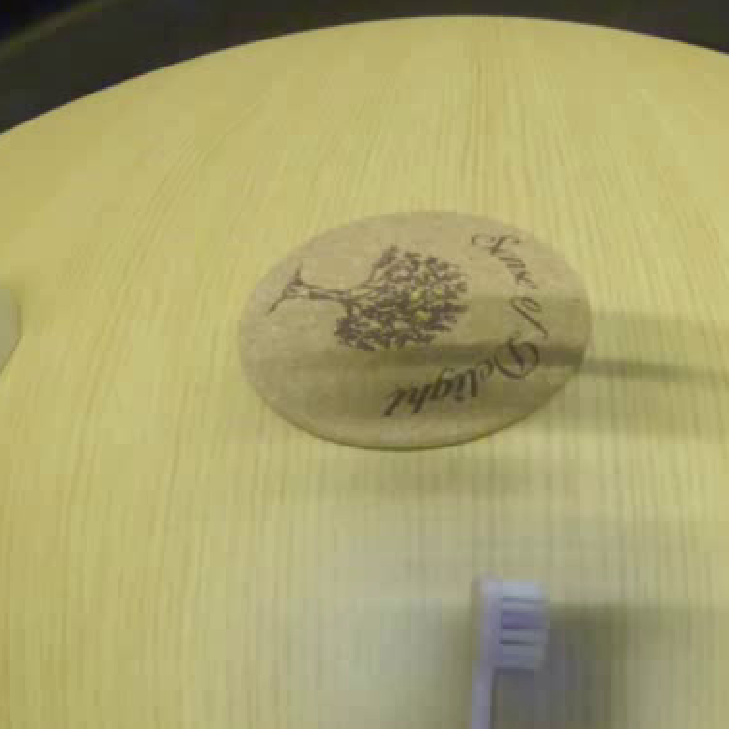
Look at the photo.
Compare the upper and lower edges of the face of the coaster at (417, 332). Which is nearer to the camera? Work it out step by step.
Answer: Normal (right, down, forward): x=-0.16, y=-0.53, z=-0.83
Result: the lower edge
